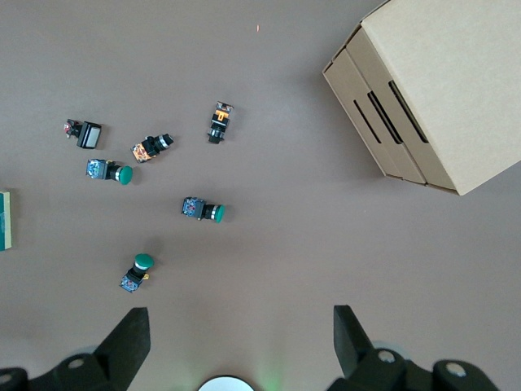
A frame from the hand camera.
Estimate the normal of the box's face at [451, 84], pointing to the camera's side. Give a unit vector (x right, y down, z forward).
(-0.04, 0.15, -0.99)

